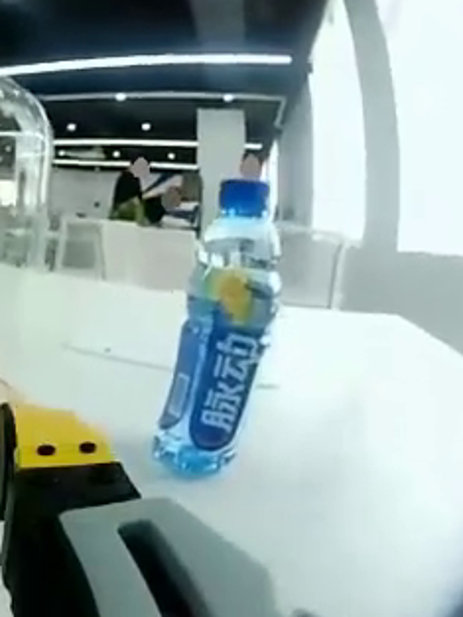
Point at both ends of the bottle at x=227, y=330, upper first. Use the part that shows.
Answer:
x=252, y=180 and x=176, y=473
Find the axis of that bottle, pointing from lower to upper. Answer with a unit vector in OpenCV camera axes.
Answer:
[0.20, -0.97, -0.13]
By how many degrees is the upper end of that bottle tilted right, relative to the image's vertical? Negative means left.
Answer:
14
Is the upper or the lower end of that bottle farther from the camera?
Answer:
Lower.
